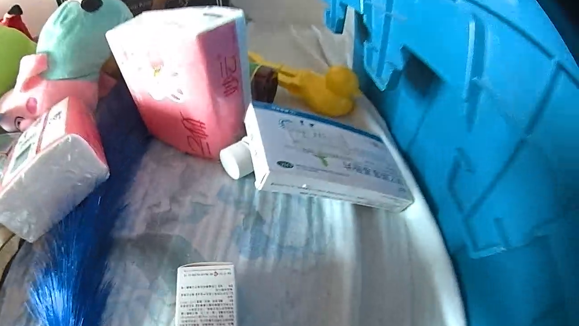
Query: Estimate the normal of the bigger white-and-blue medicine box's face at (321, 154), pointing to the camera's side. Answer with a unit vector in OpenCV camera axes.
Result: [0.38, -0.65, -0.66]
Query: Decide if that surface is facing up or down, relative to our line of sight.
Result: Up.
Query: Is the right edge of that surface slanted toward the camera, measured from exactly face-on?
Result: No.
